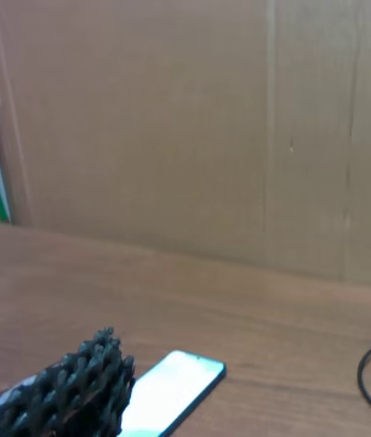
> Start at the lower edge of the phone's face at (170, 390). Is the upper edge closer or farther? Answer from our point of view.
Farther
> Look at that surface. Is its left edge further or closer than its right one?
Further
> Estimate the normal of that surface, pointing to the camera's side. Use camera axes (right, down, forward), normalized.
x=-0.07, y=-0.96, z=-0.28
